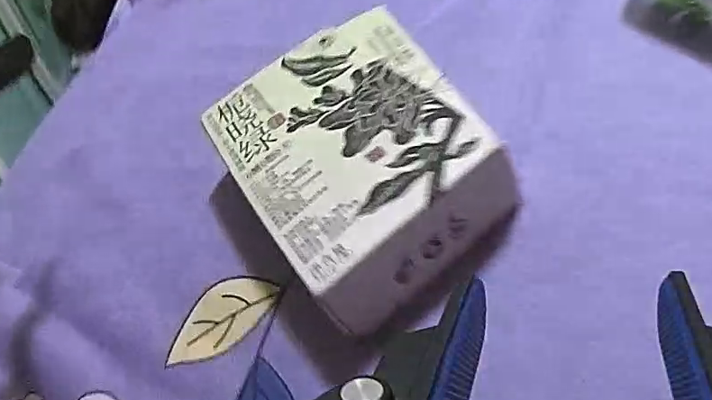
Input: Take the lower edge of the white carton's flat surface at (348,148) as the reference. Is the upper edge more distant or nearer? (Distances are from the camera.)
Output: More distant
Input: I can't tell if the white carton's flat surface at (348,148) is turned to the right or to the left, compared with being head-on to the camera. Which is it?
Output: To the left
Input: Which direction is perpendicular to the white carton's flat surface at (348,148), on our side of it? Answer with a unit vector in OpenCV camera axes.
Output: (-0.33, -0.56, -0.76)
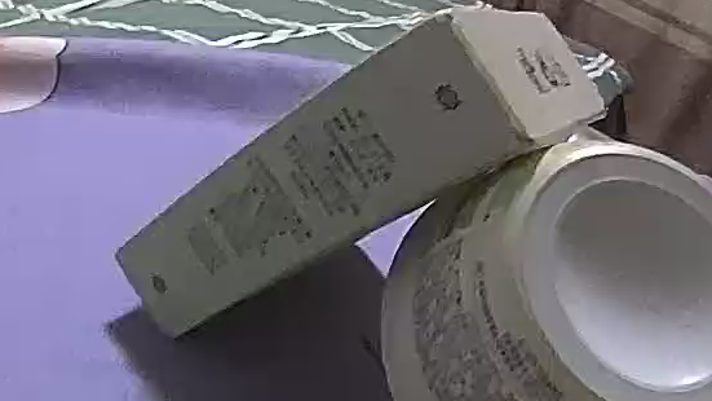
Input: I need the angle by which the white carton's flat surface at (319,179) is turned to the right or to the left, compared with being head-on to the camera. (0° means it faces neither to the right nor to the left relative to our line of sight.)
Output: To the left by 31 degrees
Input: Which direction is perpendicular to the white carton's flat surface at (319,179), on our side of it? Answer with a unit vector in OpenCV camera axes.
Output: (-0.47, 0.24, -0.85)
